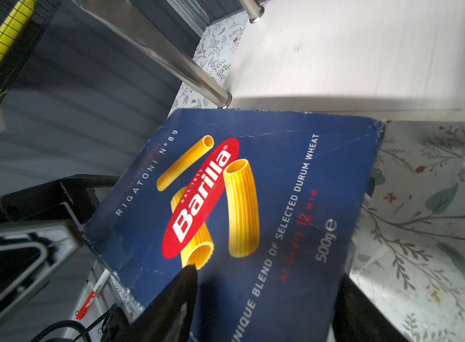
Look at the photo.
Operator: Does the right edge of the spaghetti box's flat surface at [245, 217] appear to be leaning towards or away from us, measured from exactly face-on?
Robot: Towards us
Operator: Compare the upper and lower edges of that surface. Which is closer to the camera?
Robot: The lower edge
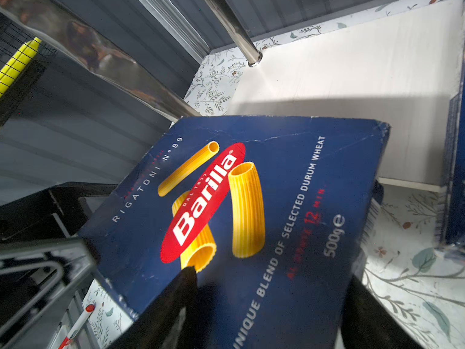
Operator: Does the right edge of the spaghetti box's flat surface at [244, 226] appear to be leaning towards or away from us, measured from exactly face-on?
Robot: Towards us
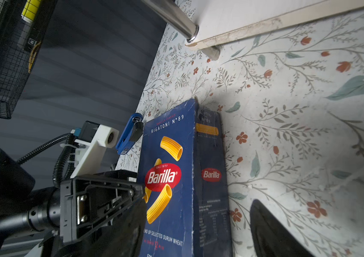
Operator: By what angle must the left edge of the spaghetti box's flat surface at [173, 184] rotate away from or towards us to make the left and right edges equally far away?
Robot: Turn it 52° towards us
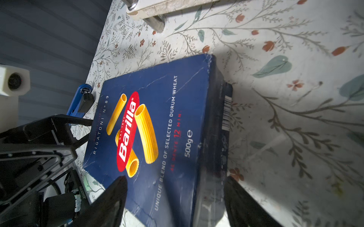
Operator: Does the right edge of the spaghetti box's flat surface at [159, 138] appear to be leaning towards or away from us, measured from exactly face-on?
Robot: Towards us
